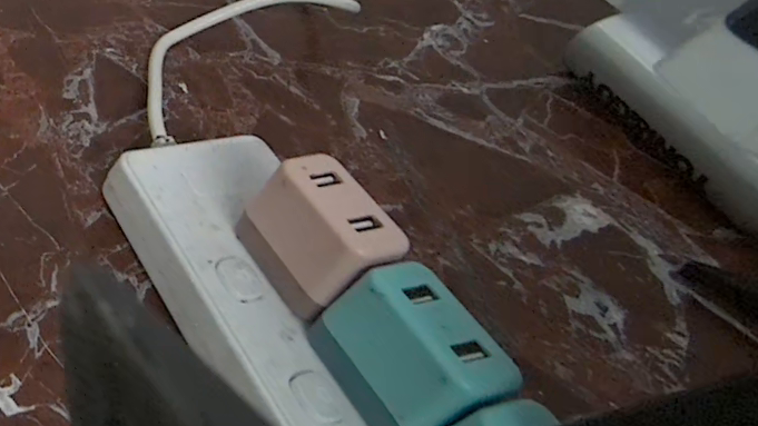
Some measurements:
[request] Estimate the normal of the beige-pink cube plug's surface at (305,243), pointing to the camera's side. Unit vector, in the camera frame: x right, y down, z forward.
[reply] (-0.62, 0.23, -0.75)
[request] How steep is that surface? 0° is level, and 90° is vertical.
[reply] 88°.
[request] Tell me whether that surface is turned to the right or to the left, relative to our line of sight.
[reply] Left.
